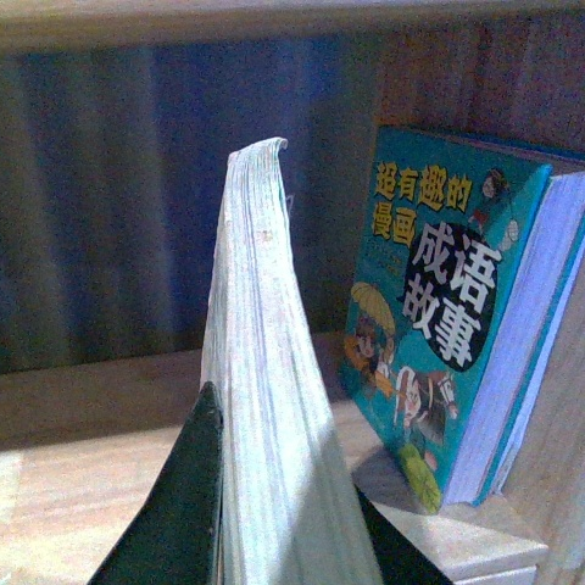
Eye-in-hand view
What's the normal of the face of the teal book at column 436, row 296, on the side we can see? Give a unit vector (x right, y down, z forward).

(-0.94, 0.07, -0.33)

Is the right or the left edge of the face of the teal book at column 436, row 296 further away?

left

